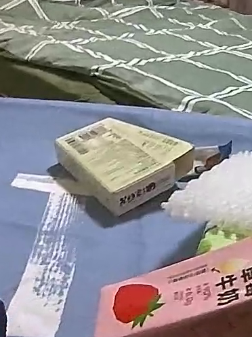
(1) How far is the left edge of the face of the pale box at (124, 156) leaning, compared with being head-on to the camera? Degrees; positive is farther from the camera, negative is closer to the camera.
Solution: 7
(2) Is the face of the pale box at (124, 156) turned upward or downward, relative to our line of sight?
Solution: Up.
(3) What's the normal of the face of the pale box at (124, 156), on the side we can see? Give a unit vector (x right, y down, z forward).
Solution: (-0.07, -0.79, -0.61)
